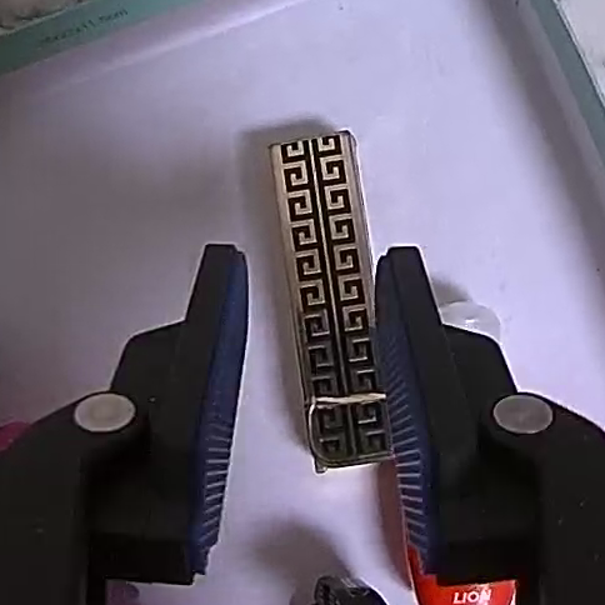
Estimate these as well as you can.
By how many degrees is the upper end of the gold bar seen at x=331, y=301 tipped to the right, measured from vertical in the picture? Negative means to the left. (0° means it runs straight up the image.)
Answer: -7
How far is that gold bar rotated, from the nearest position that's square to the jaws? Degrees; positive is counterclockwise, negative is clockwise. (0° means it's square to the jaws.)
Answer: 8
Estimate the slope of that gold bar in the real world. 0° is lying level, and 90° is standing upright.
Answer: 1 deg.
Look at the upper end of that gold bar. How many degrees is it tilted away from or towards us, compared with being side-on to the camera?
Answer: 5 deg away.
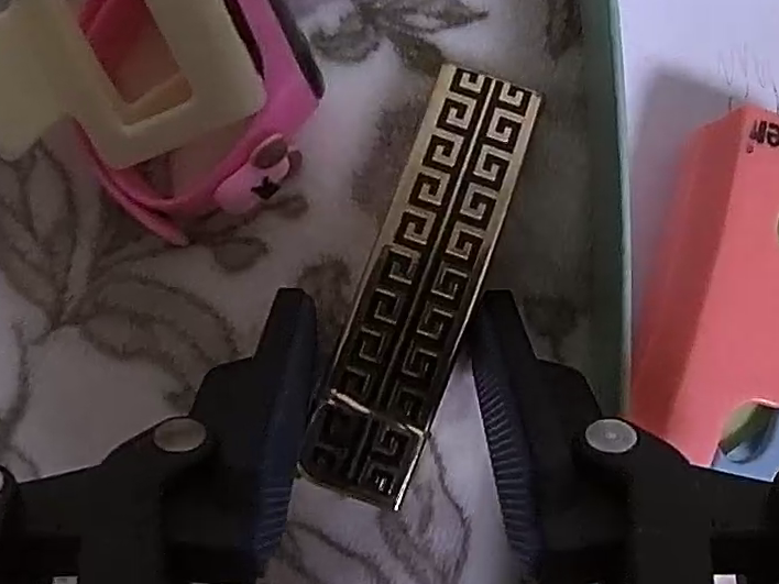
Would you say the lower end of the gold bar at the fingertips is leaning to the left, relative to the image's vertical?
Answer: Yes.
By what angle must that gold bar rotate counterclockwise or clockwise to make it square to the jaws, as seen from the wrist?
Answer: Turn it 23 deg CCW.
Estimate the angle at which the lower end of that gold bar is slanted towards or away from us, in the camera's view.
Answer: 3 deg towards.
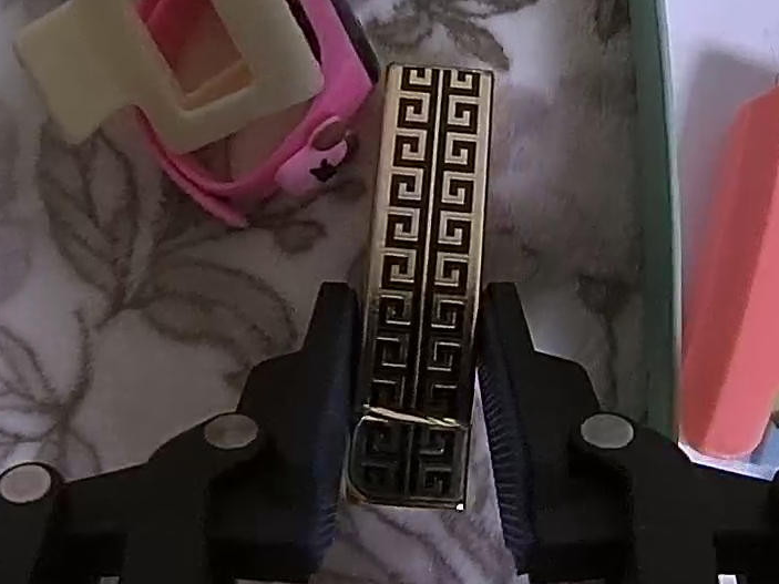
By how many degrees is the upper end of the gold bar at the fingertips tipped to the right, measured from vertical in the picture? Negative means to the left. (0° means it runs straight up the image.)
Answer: 5
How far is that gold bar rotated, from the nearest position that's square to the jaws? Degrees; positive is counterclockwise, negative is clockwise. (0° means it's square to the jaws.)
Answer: -6
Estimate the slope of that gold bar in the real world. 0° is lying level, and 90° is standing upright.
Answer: 4 deg.
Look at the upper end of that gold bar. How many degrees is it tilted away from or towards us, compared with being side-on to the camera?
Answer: 7 deg away.
